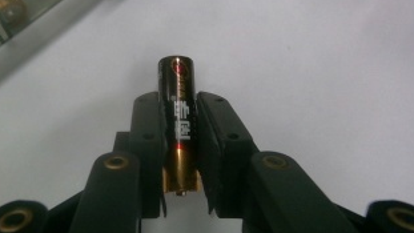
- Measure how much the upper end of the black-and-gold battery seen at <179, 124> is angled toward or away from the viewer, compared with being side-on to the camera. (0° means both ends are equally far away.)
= Away by 5 degrees
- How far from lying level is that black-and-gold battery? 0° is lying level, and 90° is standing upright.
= 7 degrees
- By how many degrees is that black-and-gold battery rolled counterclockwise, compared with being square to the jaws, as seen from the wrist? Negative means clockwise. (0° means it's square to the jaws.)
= 4
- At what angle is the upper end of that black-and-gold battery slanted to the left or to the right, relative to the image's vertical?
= Left by 4 degrees
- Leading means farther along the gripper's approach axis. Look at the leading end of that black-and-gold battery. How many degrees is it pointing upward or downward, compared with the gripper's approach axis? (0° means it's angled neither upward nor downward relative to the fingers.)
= Up by 62 degrees
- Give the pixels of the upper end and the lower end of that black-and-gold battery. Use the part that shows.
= <174, 56> and <184, 194>
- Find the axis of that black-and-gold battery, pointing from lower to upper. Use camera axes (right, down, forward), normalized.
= [-0.08, -0.99, 0.10]
